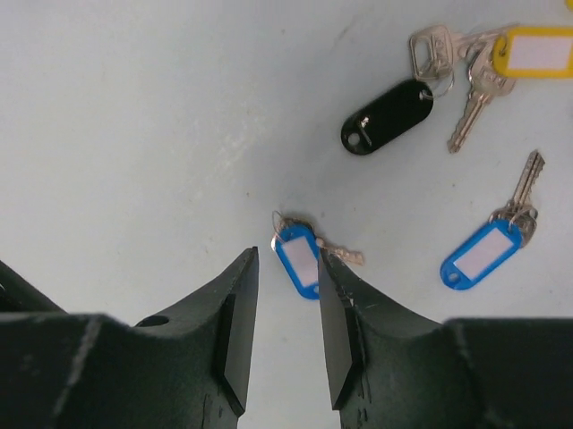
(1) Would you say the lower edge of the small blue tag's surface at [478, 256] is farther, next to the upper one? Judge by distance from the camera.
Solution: yes
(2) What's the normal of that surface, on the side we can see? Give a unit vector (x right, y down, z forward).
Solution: x=-0.15, y=0.23, z=-0.96
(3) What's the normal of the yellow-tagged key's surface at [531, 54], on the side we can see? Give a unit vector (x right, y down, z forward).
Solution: x=0.02, y=0.28, z=-0.96
